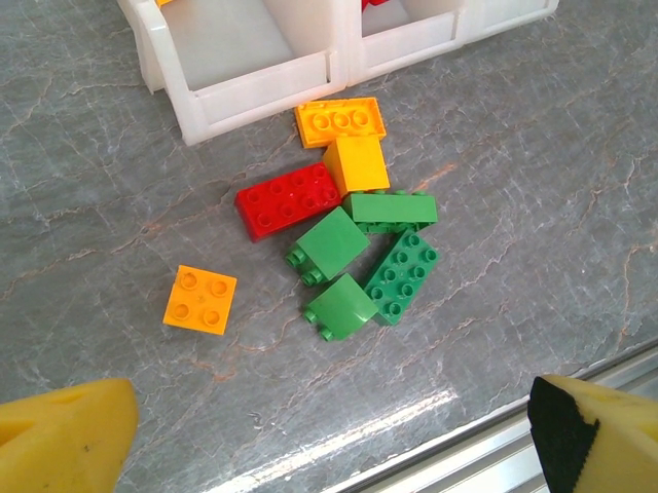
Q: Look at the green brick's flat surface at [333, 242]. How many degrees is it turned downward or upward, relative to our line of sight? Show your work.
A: Normal (right, down, forward): [0.31, -0.20, -0.93]
Result: 13 degrees upward.
